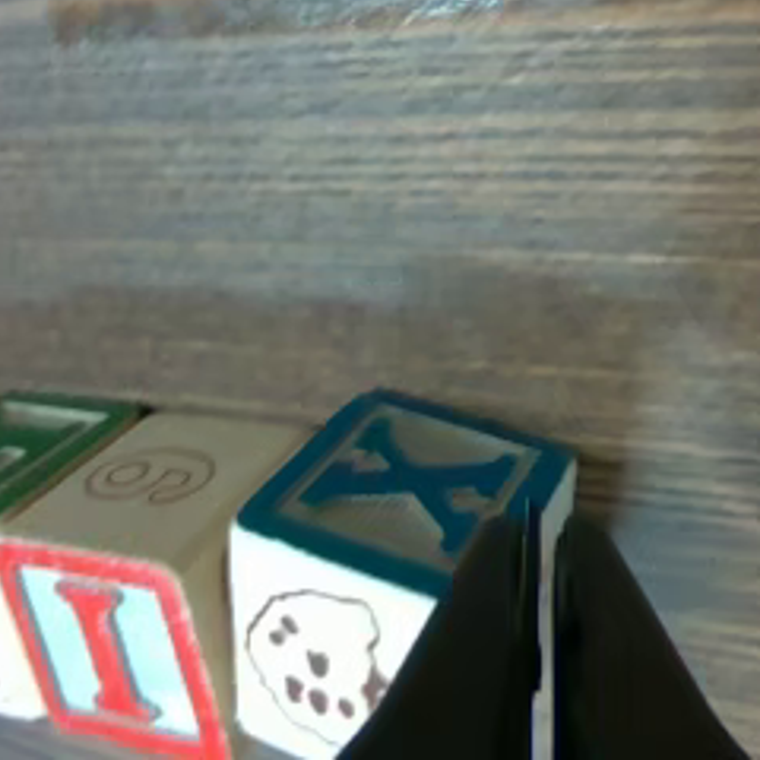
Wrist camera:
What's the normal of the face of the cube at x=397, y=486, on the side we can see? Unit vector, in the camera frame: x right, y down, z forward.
(-0.03, -0.83, -0.56)
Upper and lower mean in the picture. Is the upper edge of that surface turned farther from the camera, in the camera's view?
yes
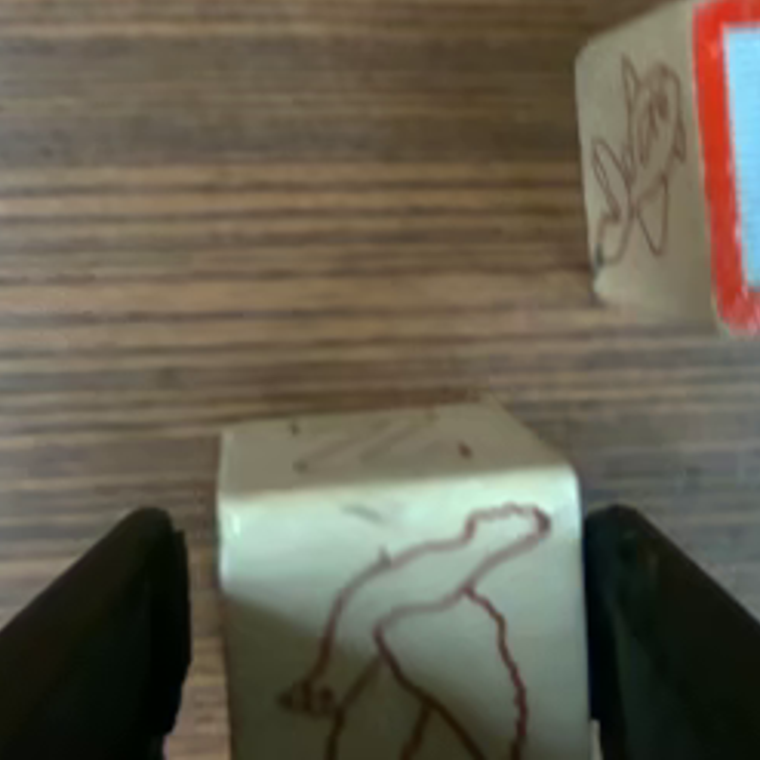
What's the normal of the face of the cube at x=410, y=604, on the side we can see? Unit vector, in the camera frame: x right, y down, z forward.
(0.06, 0.16, -0.99)
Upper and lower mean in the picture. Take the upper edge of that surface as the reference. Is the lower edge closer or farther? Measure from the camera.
farther
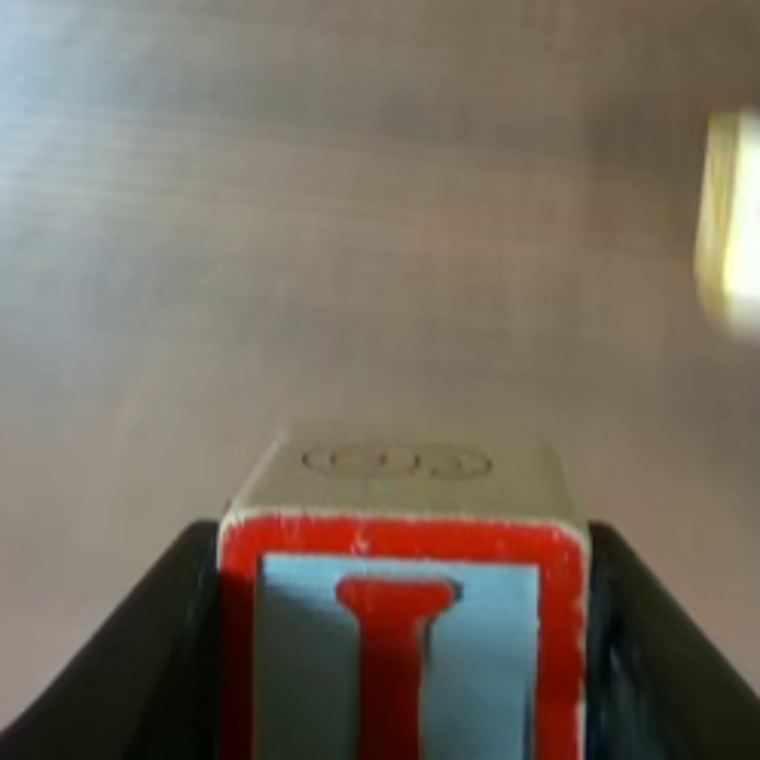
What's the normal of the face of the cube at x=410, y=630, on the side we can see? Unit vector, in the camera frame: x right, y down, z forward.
(-0.05, 0.21, -0.98)
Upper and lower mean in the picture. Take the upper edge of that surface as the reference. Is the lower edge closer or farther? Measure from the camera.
farther
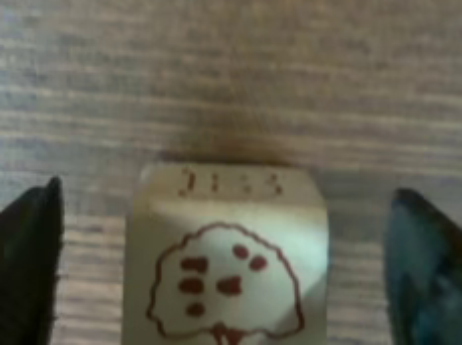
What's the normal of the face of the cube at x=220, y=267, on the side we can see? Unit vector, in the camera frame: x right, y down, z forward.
(0.02, 0.17, -0.99)
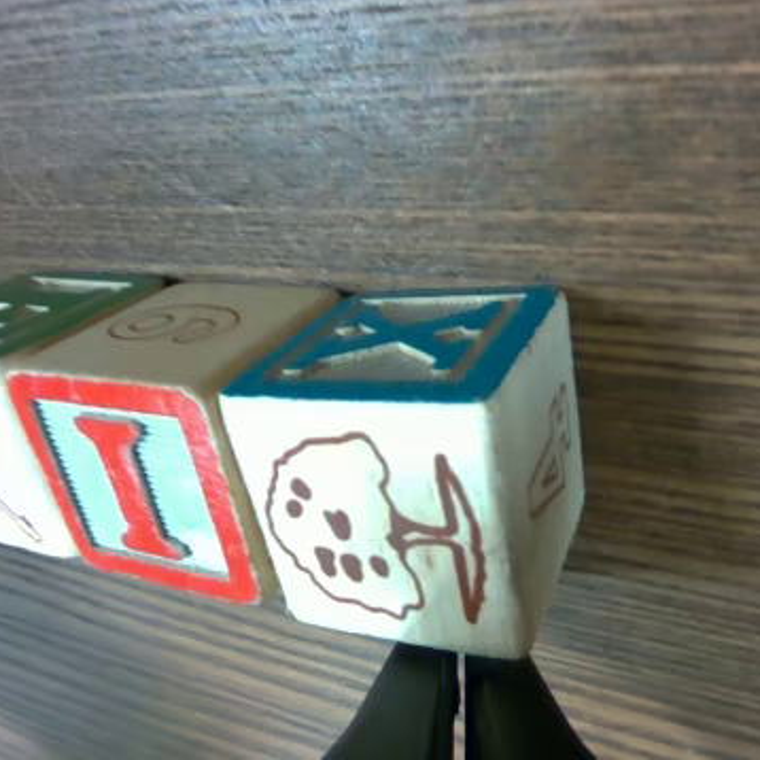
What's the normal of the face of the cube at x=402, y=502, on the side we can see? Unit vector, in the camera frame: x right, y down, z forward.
(-0.40, 0.42, -0.81)
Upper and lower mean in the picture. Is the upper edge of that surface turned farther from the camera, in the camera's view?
no
